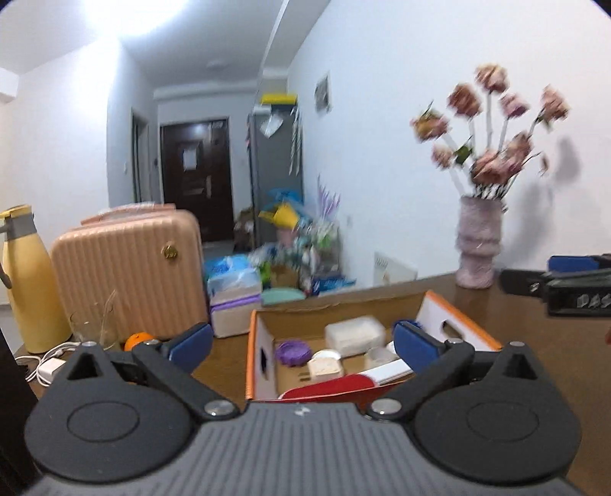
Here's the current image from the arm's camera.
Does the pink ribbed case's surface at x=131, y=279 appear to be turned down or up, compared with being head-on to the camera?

Down

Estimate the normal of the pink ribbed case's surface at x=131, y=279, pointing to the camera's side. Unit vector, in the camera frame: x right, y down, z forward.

[0.34, 0.18, -0.92]

